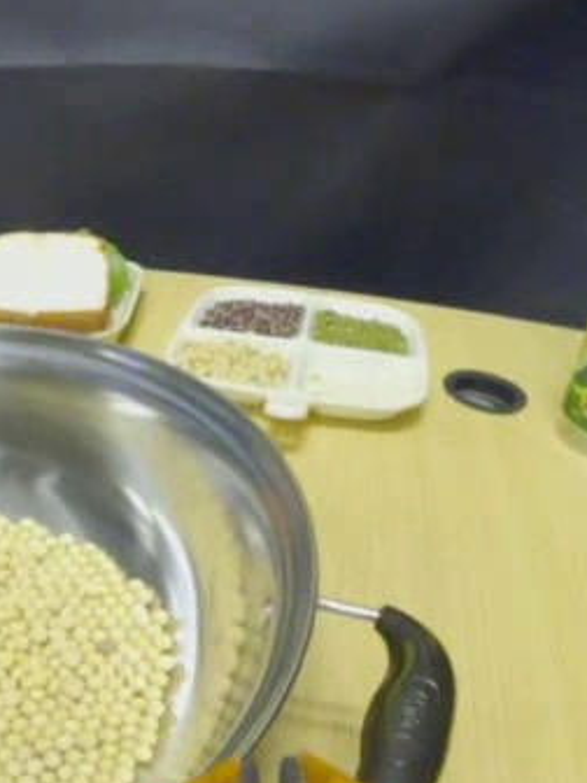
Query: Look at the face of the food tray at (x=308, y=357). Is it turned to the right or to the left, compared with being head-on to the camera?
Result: right
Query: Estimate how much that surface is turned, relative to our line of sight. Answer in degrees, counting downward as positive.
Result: -62
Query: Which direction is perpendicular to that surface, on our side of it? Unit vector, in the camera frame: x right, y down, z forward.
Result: (0.11, -0.86, -0.51)
